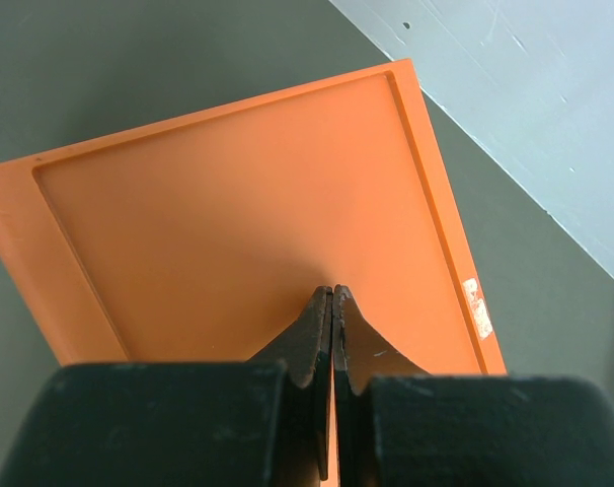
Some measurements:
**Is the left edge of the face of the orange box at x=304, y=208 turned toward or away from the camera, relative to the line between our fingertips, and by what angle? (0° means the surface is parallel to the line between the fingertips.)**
toward the camera by 29°

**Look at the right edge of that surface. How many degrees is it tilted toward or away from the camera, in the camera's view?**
away from the camera by 24°

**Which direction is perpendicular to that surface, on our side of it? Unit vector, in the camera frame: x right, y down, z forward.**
(0.41, -0.03, -0.91)

